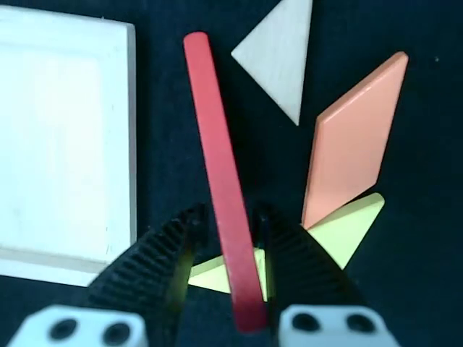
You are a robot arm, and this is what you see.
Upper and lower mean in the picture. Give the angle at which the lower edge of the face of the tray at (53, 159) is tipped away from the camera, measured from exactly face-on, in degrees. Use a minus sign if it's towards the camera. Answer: 28
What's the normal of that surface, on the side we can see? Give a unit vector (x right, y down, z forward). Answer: (-0.02, 0.46, -0.89)
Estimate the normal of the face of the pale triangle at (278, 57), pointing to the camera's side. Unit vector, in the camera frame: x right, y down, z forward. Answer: (-0.05, 0.44, -0.90)
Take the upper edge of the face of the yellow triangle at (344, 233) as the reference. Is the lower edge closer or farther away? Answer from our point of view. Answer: Farther away
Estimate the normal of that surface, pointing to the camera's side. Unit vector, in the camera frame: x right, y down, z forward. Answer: (-0.02, 0.50, -0.87)
